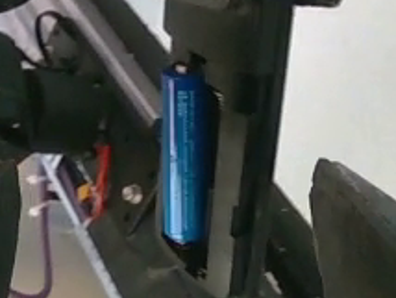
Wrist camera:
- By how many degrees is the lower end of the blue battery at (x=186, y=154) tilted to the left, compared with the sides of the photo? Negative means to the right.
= 2
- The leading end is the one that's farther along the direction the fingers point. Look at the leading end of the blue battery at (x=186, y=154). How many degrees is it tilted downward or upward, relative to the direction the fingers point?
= 60 deg up
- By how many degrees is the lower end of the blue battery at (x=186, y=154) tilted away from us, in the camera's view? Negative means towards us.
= 27
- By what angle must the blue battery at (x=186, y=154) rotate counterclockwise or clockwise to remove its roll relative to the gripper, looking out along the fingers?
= turn it 2 deg CCW
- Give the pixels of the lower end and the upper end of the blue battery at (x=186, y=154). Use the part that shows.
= (x=184, y=245) and (x=189, y=65)
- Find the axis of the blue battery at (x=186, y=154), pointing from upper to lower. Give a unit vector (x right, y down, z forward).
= [-0.03, 0.90, 0.43]
